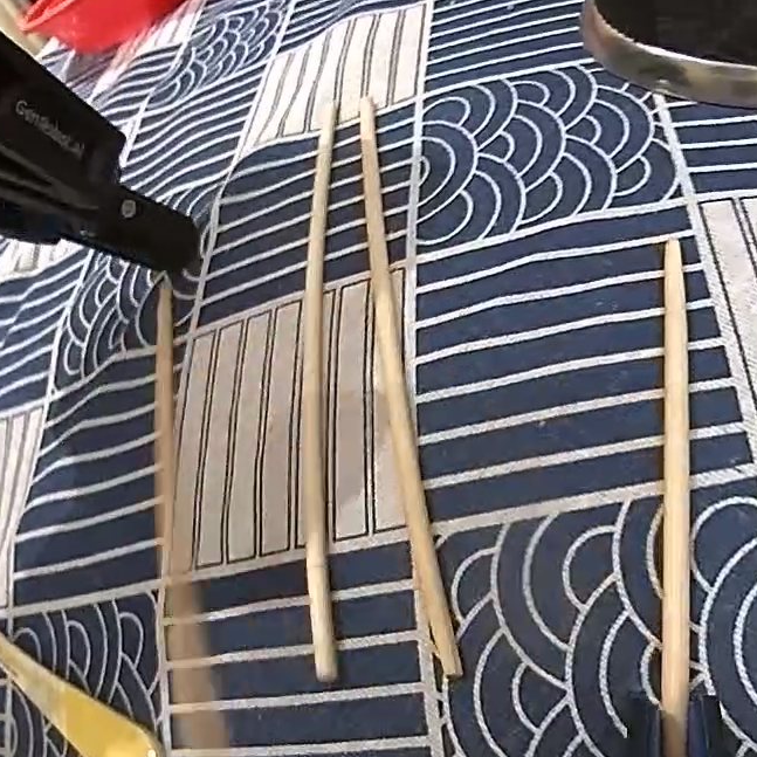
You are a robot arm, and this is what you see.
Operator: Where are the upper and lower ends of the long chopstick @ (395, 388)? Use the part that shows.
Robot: (366, 97) and (452, 678)
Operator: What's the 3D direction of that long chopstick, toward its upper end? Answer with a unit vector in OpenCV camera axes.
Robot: [-0.12, -0.81, 0.57]
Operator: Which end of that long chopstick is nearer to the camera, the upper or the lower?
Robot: Lower.
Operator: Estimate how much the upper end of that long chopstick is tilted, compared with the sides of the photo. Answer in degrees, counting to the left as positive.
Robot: 8
